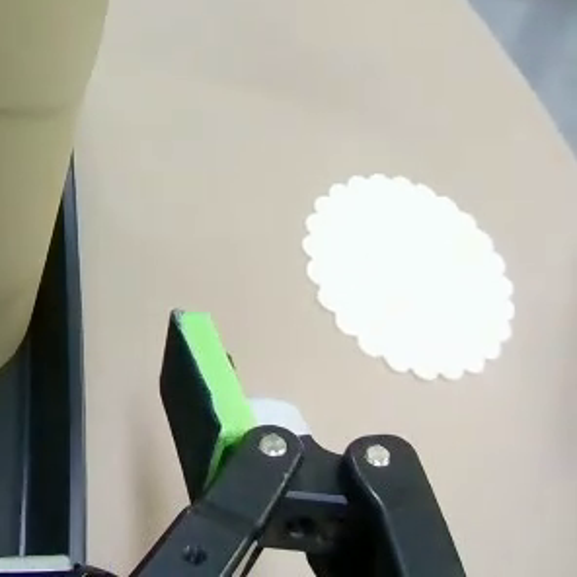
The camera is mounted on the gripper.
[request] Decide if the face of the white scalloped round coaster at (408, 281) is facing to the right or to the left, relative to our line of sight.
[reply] Right.
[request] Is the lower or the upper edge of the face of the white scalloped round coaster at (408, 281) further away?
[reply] Upper.
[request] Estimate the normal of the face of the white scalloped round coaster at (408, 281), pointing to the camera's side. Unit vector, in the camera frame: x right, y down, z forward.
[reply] (0.34, -0.57, -0.75)
